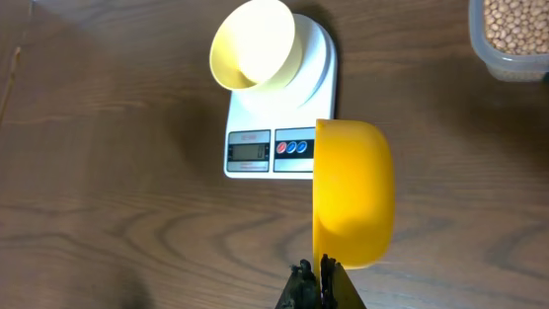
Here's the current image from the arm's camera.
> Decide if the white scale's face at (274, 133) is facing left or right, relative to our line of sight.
left
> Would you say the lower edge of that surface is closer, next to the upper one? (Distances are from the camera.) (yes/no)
yes
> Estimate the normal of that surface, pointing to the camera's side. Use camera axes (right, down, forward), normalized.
x=-0.51, y=-0.13, z=-0.85
